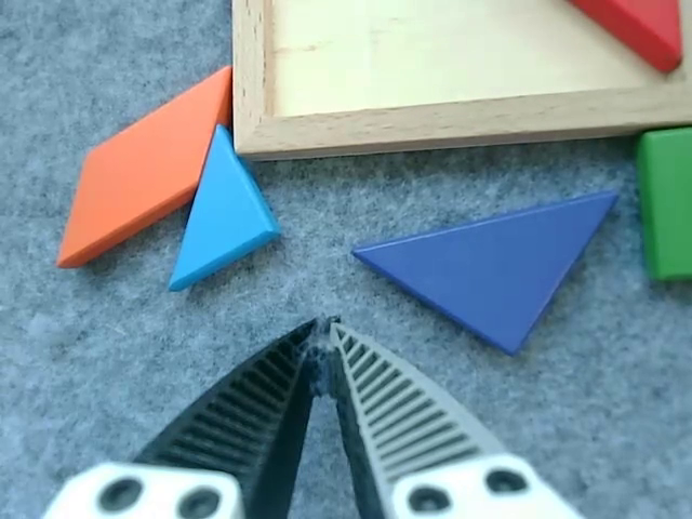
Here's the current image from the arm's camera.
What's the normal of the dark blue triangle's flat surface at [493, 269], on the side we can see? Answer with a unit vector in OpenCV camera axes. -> [-0.17, -0.07, -0.98]
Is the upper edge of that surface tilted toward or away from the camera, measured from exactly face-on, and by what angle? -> away by 3 degrees
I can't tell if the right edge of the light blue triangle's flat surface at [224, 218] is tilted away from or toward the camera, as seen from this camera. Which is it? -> toward
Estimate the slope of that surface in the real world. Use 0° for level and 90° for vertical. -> 1 degree
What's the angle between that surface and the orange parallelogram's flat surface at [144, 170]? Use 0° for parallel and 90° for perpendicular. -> 1 degree
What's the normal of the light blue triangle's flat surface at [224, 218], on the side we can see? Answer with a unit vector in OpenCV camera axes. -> [-0.17, -0.07, -0.98]
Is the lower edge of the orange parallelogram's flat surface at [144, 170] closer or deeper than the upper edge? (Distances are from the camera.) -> closer
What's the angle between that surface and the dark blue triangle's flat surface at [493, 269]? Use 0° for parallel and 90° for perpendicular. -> 0 degrees
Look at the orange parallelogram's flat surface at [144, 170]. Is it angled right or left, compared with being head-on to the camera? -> left
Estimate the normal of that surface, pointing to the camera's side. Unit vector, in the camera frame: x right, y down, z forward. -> [-0.18, -0.07, -0.98]
